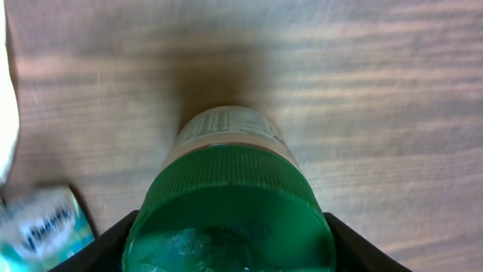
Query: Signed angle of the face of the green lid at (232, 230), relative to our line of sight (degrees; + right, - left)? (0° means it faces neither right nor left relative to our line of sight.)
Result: 2
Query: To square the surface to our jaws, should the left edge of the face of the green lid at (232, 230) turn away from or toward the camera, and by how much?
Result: turn it 3 degrees away from the camera
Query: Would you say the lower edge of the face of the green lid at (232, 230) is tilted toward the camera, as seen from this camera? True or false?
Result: false
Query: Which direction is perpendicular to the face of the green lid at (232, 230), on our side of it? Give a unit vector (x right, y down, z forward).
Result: x=0.06, y=0.22, z=-0.97
